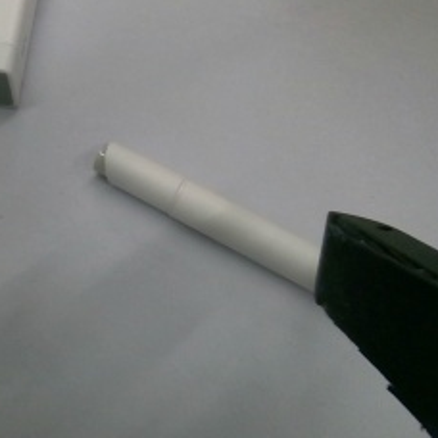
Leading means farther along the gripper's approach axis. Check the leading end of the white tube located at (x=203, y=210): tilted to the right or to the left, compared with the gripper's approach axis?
left
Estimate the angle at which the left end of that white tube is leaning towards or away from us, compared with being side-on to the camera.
6 deg towards
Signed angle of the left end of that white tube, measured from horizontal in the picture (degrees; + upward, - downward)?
28
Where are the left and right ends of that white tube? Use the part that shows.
(x=98, y=154) and (x=323, y=273)
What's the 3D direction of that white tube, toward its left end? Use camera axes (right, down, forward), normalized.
x=-0.87, y=-0.48, z=-0.14
